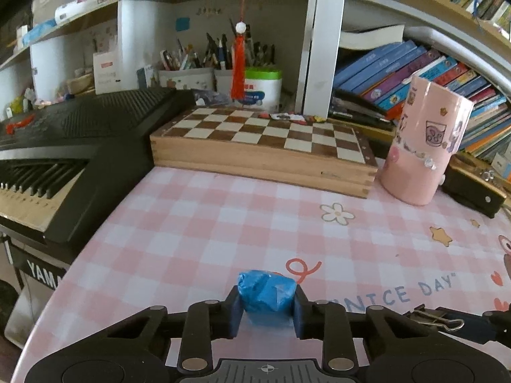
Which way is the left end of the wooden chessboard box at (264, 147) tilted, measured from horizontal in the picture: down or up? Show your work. Ends: left (151, 134); right (376, 171)
Result: Up.
